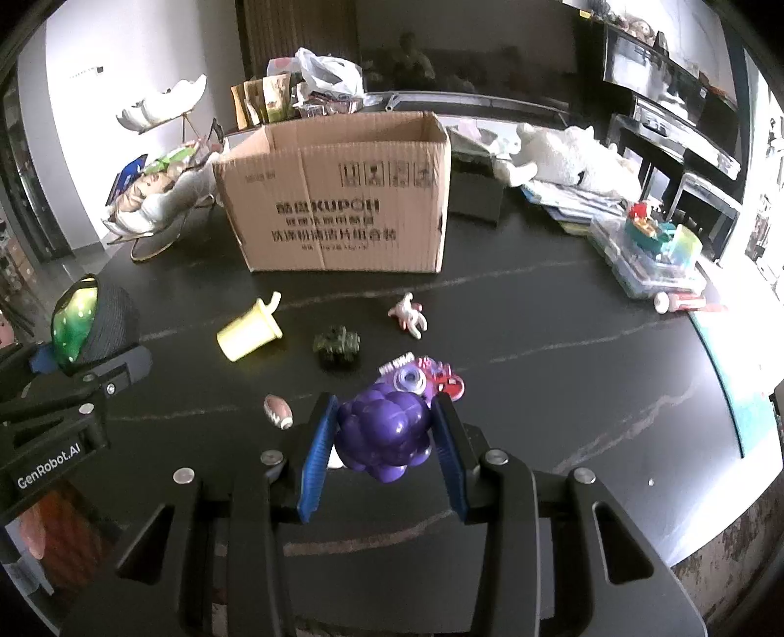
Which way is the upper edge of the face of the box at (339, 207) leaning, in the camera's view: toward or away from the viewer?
Toward
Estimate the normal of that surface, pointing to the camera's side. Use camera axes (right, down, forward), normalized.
x=-0.07, y=0.78, z=-0.62
